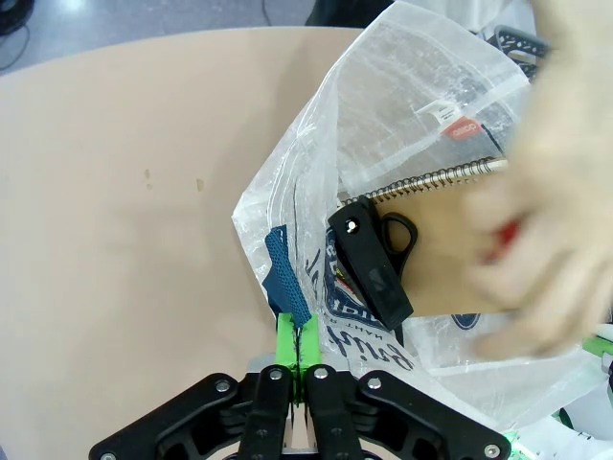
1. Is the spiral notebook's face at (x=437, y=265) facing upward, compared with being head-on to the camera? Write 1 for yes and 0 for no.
0
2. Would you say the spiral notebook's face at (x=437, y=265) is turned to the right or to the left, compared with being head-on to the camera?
To the left
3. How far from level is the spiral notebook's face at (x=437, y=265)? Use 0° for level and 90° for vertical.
60 degrees
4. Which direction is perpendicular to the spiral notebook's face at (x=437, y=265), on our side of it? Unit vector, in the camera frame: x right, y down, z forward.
[-0.59, 0.44, -0.68]
